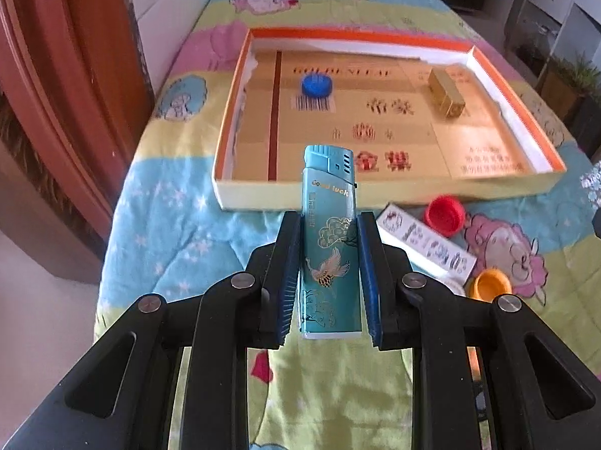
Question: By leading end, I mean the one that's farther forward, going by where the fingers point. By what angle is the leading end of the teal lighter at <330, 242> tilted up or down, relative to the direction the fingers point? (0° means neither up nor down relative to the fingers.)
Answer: 44 degrees up

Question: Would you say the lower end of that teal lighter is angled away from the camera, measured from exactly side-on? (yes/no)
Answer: no

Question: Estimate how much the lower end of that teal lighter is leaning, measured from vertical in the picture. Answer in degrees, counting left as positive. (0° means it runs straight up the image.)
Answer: -1

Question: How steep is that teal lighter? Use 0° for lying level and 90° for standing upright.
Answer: 14 degrees

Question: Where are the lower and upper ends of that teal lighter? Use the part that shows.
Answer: <331, 338> and <328, 145>

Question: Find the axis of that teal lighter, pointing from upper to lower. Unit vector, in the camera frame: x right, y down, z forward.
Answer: [-0.02, 0.96, -0.26]

